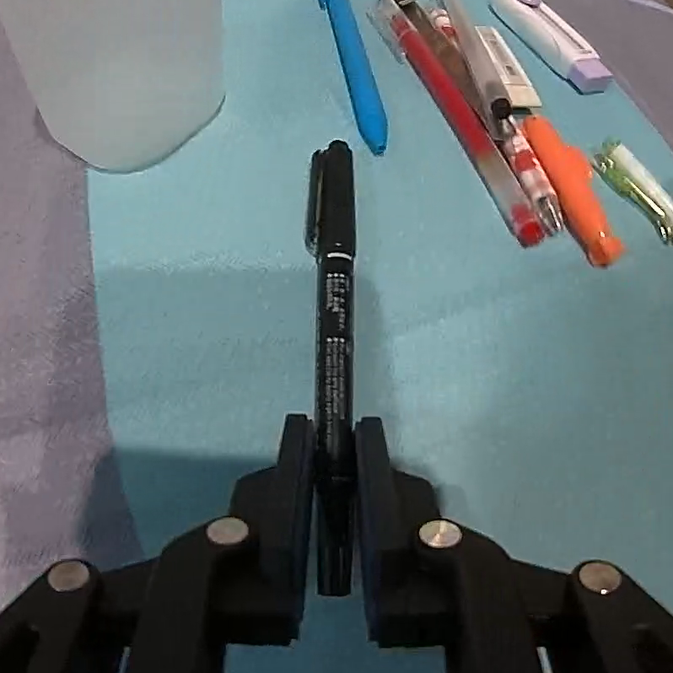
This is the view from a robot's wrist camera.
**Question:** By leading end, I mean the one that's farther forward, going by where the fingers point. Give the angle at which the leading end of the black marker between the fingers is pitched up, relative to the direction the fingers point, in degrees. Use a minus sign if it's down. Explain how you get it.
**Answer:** Ends: upper (332, 140); lower (336, 595)
Axis, lower to upper (right, down, forward): x=-0.01, y=-0.91, z=0.41
Fingers: x=0.00, y=-0.33, z=0.94
Result: 47

